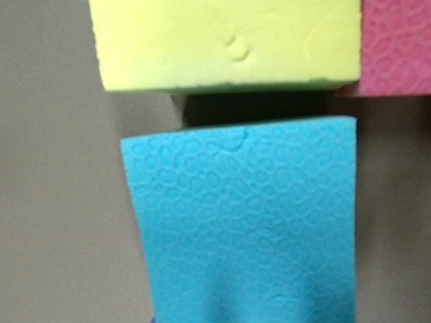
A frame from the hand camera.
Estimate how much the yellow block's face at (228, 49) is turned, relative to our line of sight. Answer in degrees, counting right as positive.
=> -7
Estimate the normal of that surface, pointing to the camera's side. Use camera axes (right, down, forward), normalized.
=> (-0.16, 0.13, -0.98)
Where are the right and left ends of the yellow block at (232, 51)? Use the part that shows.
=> (362, 50) and (97, 53)
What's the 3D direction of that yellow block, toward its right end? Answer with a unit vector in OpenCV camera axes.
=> (0.99, -0.01, -0.16)
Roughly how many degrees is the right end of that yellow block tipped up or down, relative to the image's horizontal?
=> Up by 1°.
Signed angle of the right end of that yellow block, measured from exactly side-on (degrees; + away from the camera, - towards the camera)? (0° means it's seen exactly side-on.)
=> -7
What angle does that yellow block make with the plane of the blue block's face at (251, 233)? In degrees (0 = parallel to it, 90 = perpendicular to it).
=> 0°.
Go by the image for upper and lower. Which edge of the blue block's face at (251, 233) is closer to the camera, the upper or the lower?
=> Upper.
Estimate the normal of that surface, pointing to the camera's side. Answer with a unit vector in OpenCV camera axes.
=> (-0.15, 0.15, -0.98)
